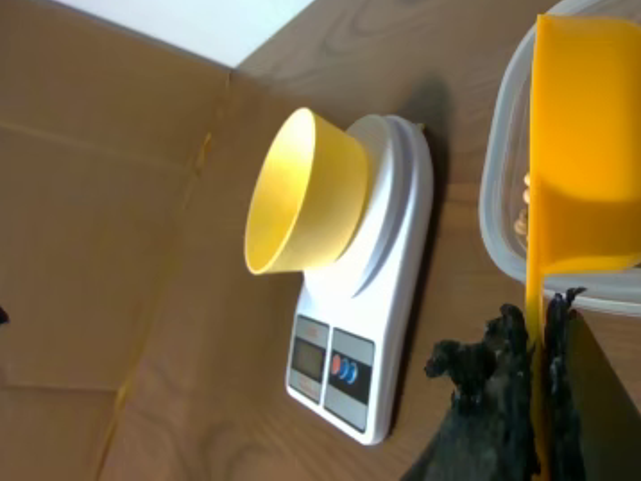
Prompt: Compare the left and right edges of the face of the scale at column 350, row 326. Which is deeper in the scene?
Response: left

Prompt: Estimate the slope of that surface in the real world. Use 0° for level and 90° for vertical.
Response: 8°

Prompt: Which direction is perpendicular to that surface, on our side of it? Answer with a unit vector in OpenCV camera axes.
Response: x=-0.92, y=-0.10, z=-0.37

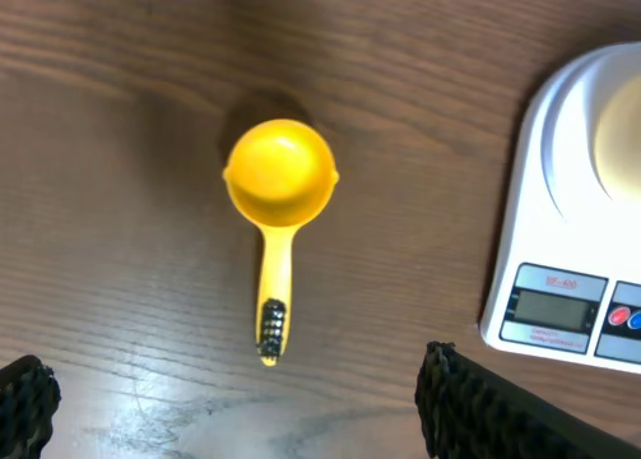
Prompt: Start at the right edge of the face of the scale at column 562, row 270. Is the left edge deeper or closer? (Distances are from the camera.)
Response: closer

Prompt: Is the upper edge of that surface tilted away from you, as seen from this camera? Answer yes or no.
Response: no

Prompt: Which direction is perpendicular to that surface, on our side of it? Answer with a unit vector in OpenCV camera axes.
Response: x=0.28, y=0.11, z=-0.95

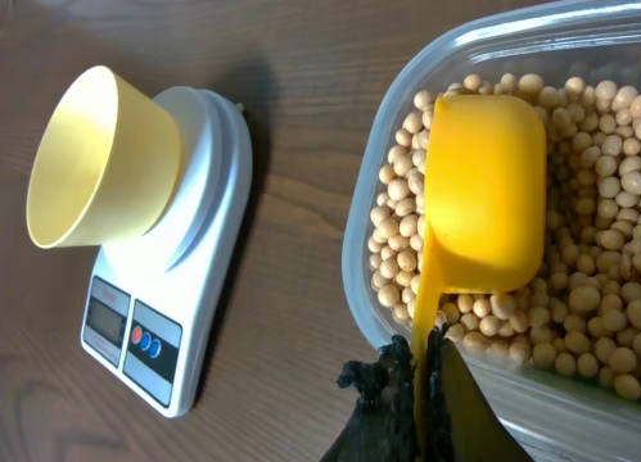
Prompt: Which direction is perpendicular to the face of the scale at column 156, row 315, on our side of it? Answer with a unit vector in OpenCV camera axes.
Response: x=-0.68, y=-0.12, z=-0.72

